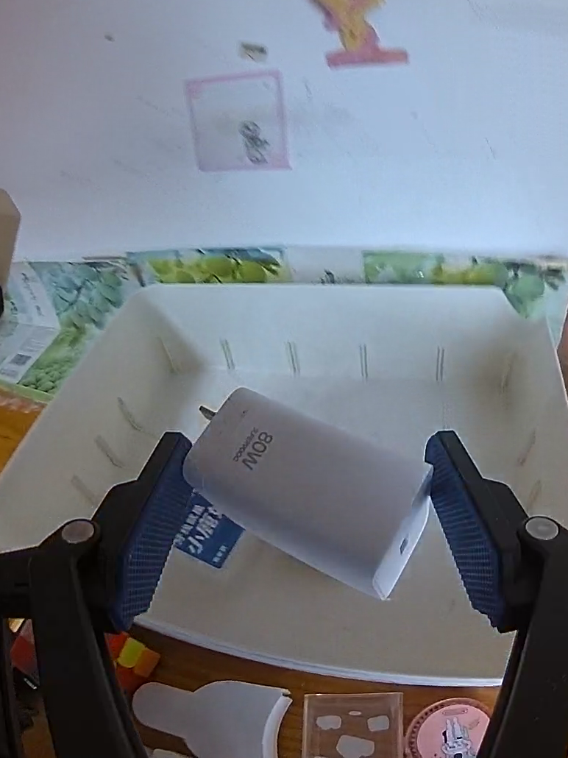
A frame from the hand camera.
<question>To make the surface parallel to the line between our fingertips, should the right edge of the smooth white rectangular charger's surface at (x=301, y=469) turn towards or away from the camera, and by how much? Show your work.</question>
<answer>Normal (right, down, forward): x=-0.24, y=-0.54, z=-0.81
Line between the fingertips: x=1.00, y=0.01, z=-0.06
Result: turn it 11° away from the camera</answer>
